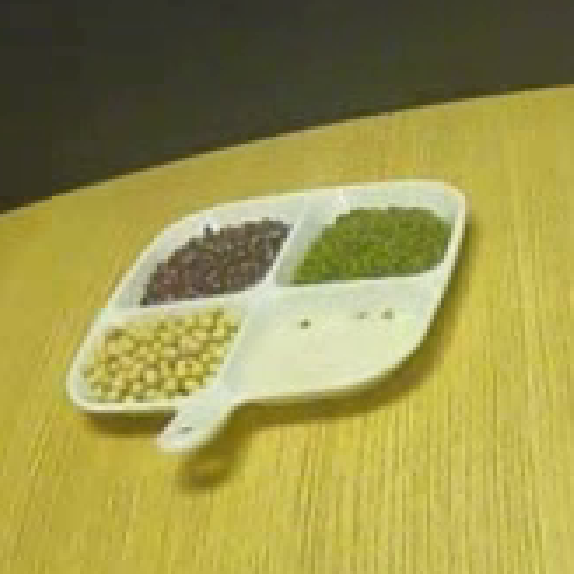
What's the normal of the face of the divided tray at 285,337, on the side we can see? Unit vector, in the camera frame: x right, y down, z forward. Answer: (-0.28, -0.78, -0.56)
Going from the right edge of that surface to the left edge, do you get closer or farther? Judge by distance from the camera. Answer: farther
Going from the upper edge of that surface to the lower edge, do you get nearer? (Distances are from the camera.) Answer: yes
